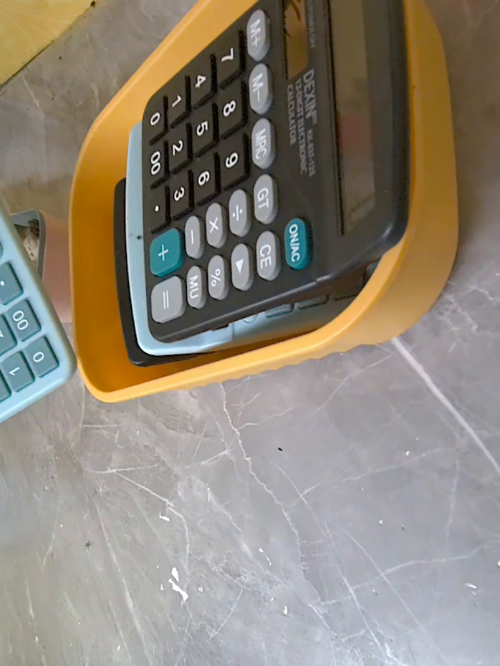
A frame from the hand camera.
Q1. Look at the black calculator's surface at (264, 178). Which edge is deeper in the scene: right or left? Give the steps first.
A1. Normal (right, down, forward): (-0.67, -0.17, -0.72)
Result: left

